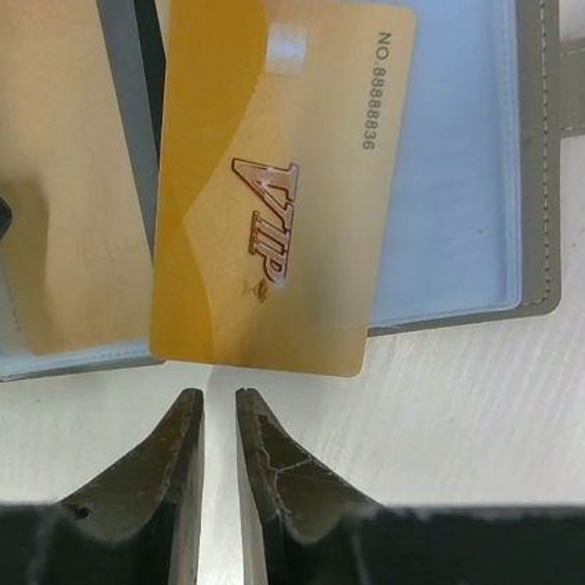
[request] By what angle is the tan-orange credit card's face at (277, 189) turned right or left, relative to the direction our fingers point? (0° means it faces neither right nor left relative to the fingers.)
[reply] 3 degrees left
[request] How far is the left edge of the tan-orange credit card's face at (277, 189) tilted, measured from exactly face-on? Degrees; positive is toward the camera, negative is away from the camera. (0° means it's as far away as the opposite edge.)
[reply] 2
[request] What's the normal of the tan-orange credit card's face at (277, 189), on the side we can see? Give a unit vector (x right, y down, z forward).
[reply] (0.06, 0.19, -0.98)
